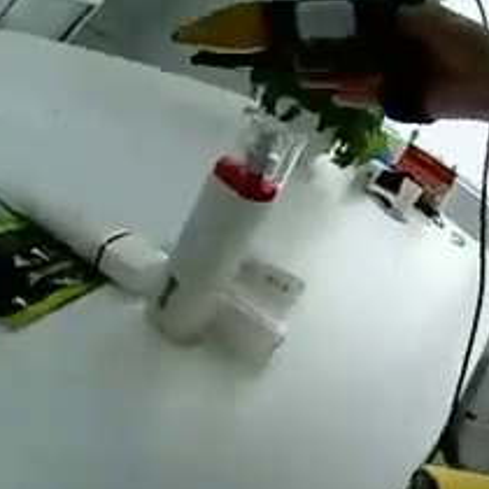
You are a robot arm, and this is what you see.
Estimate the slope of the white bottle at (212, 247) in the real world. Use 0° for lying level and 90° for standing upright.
87 degrees.
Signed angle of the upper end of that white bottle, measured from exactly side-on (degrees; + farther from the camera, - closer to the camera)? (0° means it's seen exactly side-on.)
-24
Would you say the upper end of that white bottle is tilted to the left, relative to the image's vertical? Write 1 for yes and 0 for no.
0
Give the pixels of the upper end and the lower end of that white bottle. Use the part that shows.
(257, 156) and (166, 337)
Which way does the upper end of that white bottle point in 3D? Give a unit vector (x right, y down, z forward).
[0.44, -0.82, -0.36]
